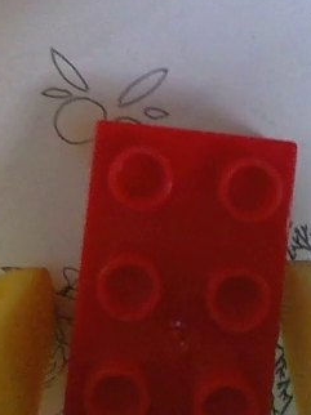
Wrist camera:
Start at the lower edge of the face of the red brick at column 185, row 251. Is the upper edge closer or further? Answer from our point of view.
Closer.
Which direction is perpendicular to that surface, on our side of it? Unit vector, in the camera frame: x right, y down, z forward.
x=0.01, y=0.19, z=-0.98
